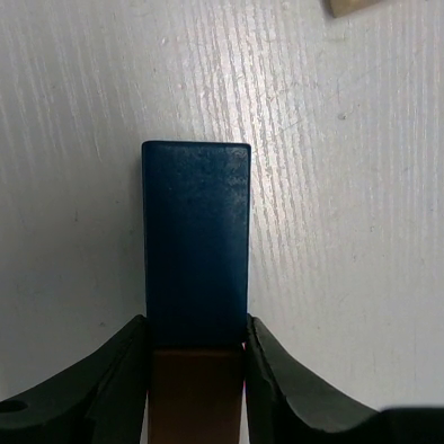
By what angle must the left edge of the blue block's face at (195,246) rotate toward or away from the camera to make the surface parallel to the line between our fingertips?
turn it 6 deg away from the camera
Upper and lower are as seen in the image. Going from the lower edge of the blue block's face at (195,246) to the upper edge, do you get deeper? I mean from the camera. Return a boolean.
false
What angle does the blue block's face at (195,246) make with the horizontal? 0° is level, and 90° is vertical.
1 deg
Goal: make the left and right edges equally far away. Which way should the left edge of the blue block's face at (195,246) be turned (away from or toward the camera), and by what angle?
turn it 3 deg away from the camera
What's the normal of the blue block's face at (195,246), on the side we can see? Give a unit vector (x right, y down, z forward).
(0.12, 0.12, -0.99)
